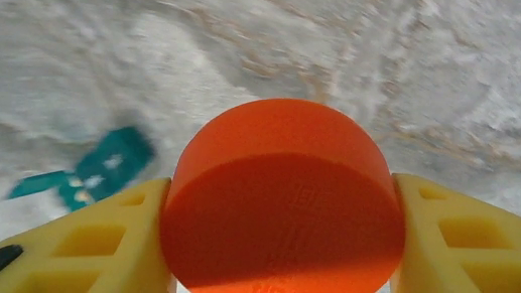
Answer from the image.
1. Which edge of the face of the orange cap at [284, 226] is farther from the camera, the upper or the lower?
lower
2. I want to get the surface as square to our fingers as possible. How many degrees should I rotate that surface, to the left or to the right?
turn it 1 degree left
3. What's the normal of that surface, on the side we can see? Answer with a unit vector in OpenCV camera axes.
x=-0.01, y=0.52, z=-0.85
